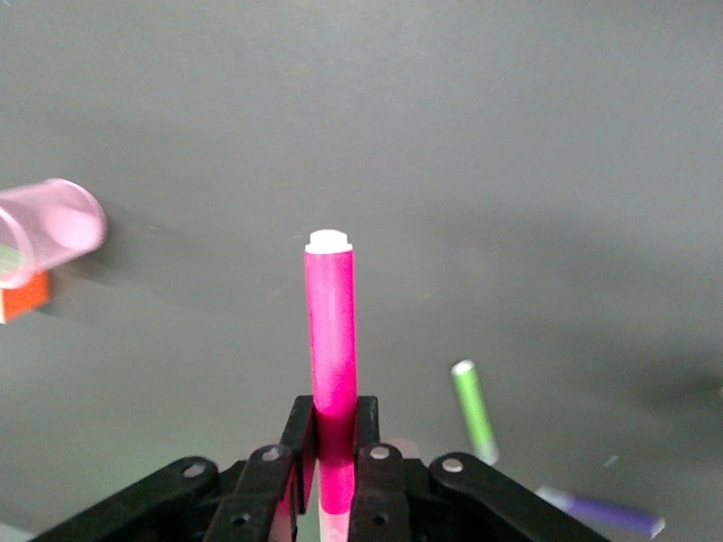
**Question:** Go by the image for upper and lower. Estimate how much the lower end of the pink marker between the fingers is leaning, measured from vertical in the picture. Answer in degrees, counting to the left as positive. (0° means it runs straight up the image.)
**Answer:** -2

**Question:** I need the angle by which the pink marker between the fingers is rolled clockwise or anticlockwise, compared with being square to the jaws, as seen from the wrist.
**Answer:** 0 degrees

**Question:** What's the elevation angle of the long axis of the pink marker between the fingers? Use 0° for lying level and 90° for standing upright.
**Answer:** 10 degrees

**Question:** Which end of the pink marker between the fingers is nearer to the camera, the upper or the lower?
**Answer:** upper

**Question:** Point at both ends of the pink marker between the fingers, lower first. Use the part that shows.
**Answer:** (338, 541) and (329, 230)

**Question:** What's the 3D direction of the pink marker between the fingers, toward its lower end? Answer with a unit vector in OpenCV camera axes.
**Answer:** x=0.01, y=0.98, z=0.19

